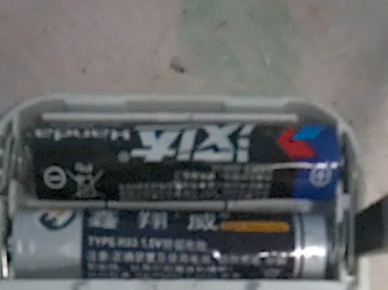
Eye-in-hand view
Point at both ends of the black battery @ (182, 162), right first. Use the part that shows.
(342, 162) and (24, 163)
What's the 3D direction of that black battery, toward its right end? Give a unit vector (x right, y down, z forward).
(1.00, 0.00, 0.03)
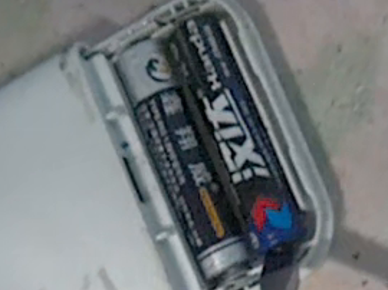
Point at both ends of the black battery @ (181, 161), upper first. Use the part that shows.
(132, 46) and (227, 273)
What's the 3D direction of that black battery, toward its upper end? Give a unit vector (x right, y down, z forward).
(-0.39, -0.86, 0.34)
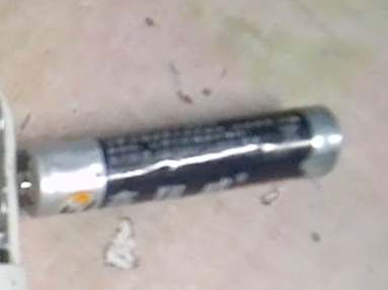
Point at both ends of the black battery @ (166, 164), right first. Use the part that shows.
(342, 137) and (21, 187)
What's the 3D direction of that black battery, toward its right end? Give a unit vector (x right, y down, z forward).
(0.88, -0.11, 0.45)
